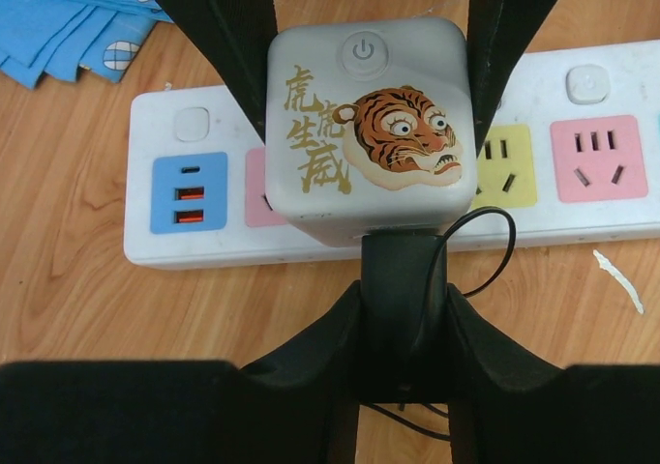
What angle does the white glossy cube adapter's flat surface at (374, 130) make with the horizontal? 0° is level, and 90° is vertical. 4°
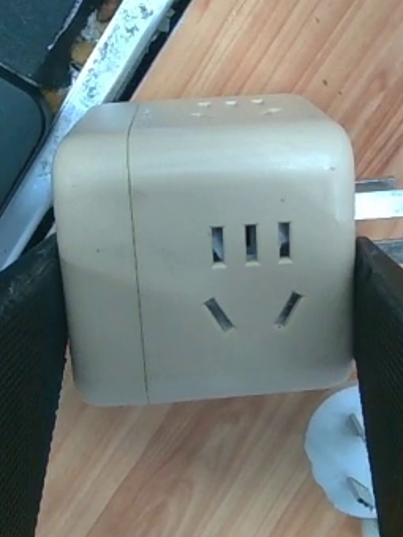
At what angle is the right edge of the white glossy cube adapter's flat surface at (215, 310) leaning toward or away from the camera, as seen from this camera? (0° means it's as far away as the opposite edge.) Away from the camera by 3°
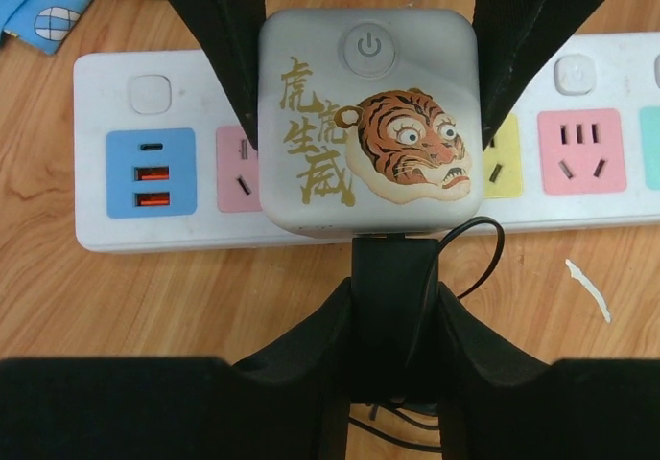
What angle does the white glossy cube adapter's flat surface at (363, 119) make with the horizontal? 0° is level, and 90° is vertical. 3°
